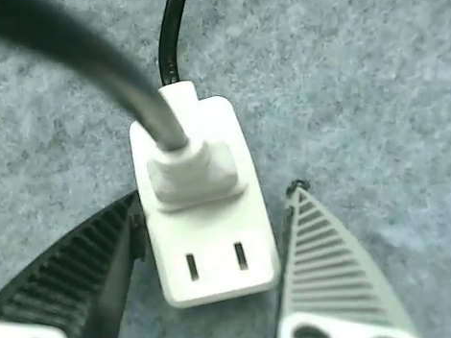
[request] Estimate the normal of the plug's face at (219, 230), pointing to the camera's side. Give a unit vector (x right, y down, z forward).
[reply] (0.03, -0.10, -0.99)
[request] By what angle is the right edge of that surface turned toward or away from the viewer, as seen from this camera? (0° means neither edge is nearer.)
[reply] 1° away from the viewer.
